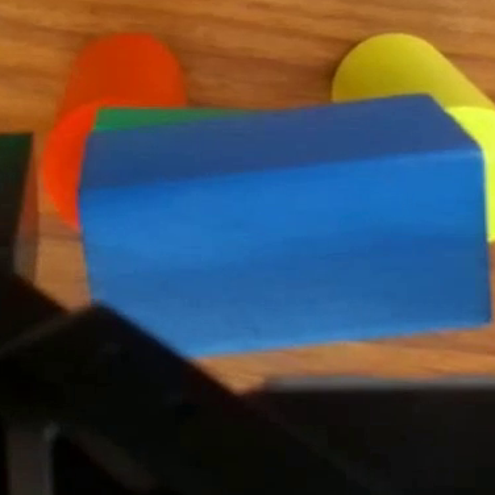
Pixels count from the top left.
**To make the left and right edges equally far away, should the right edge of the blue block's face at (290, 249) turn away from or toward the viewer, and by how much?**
turn it toward the viewer by 7 degrees

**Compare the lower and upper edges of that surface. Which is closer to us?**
the upper edge

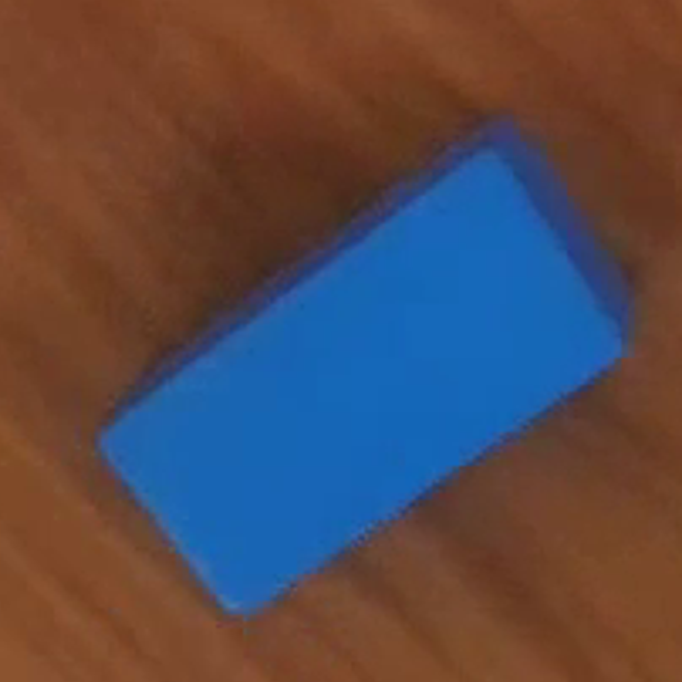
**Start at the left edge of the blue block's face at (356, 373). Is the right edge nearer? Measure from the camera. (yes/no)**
yes

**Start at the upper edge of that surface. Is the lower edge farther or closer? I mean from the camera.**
farther

